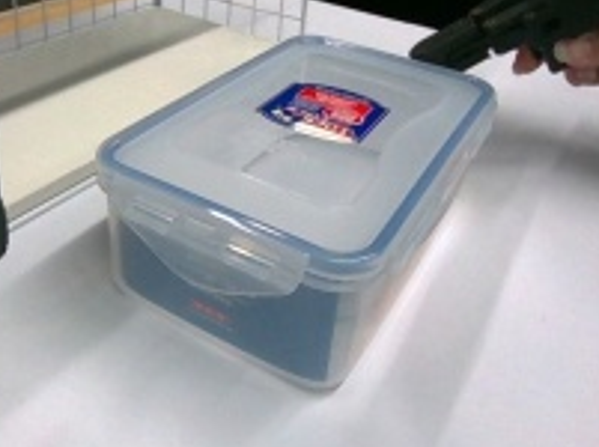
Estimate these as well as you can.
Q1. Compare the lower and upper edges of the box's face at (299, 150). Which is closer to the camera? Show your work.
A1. Normal (right, down, forward): [0.10, -0.79, -0.60]
Result: Lower.

